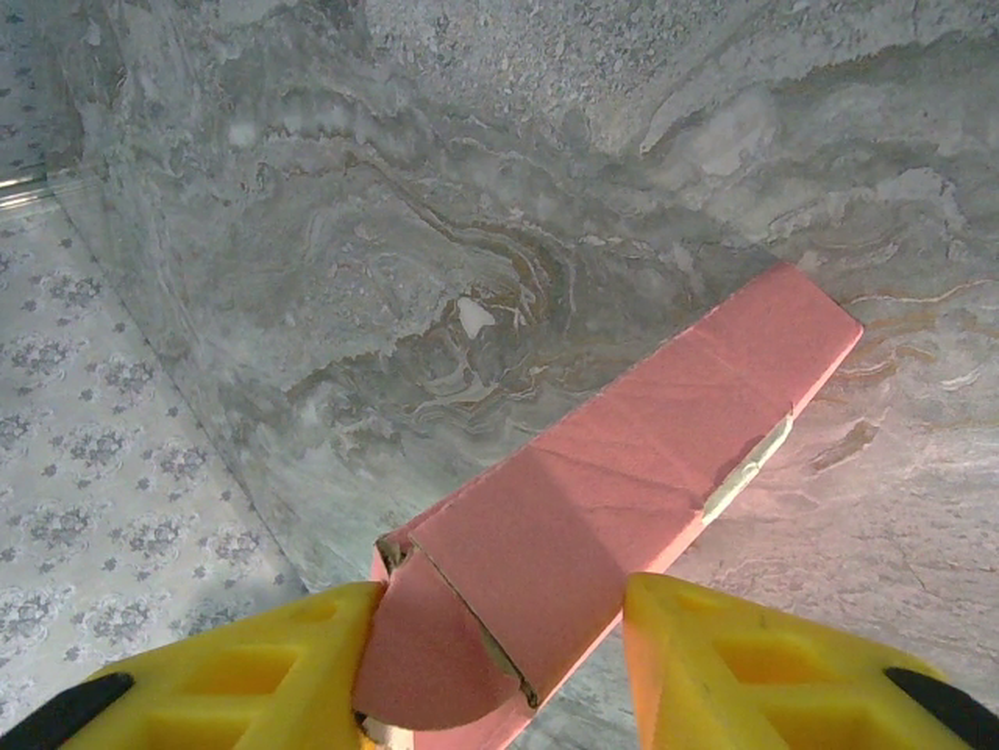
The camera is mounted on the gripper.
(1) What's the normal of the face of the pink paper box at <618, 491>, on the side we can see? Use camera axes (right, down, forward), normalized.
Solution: (0.24, -0.60, -0.77)
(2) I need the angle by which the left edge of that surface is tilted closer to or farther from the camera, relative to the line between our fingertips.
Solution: closer to the camera by 15°
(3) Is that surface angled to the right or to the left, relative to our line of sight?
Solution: to the right
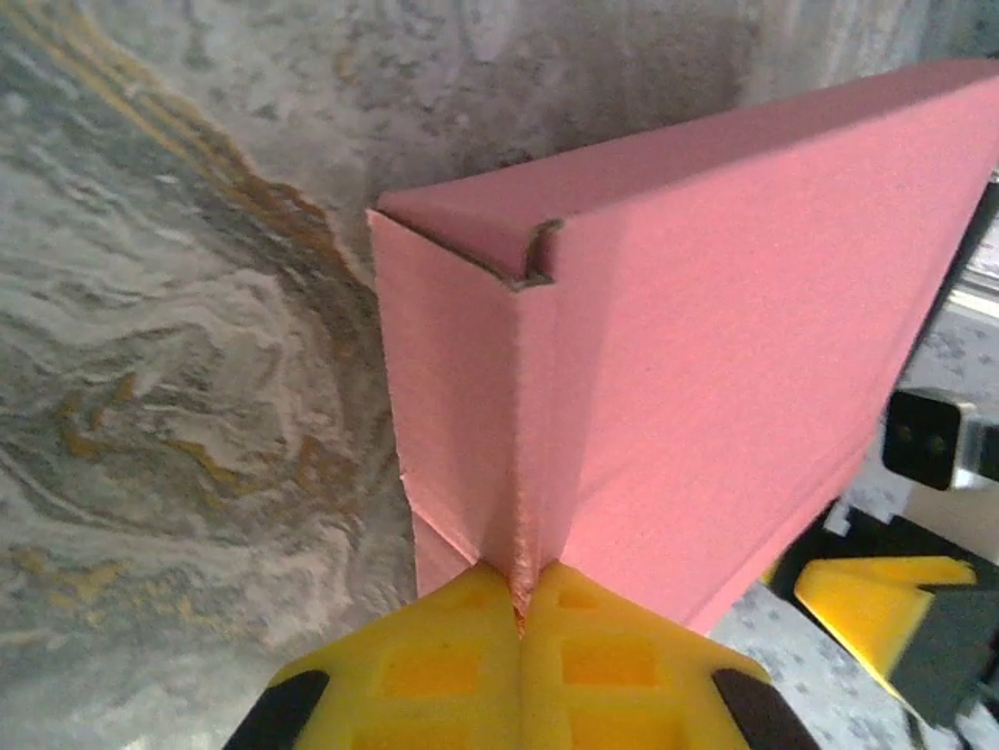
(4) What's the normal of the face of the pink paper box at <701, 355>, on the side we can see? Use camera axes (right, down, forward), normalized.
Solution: (0.66, 0.44, -0.61)
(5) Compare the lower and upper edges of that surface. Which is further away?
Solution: the lower edge
